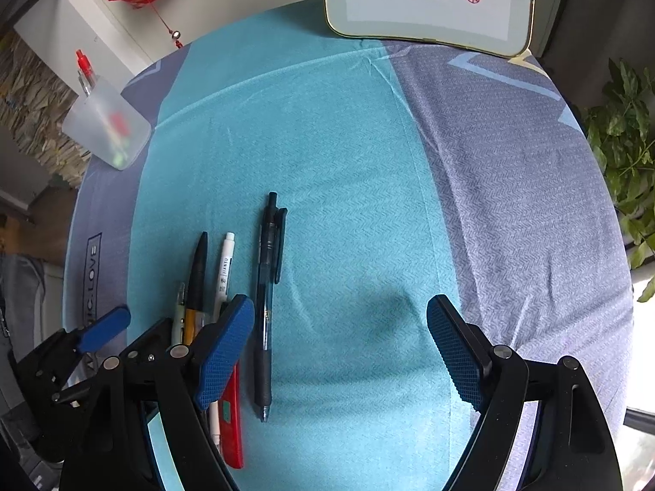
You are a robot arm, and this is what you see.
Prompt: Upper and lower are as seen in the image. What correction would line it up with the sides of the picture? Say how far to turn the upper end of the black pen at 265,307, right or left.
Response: turn it 4 degrees left

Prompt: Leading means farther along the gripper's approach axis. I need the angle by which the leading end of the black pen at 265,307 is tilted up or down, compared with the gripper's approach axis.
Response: 57 degrees up

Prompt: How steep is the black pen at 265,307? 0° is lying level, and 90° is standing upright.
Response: 1 degree

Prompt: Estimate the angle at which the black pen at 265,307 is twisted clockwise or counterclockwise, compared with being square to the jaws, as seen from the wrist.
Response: 3 degrees clockwise

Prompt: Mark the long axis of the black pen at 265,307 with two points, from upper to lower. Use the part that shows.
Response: 278,192 and 261,421

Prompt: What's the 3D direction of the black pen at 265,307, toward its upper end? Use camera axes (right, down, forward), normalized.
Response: (0.06, -0.97, 0.24)

